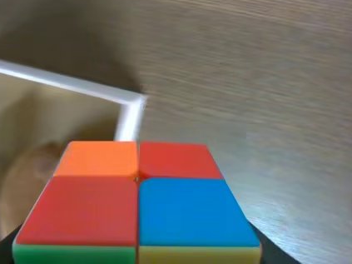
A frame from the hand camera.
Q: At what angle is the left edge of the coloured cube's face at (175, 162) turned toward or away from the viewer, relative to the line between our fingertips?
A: toward the viewer by 3°
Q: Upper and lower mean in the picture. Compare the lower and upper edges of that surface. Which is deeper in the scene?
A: the upper edge
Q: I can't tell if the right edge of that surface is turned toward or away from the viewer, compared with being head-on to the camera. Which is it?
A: away from the viewer
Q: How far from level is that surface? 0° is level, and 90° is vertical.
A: 76°
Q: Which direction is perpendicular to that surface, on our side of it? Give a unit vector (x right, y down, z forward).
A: x=0.12, y=-0.91, z=-0.40
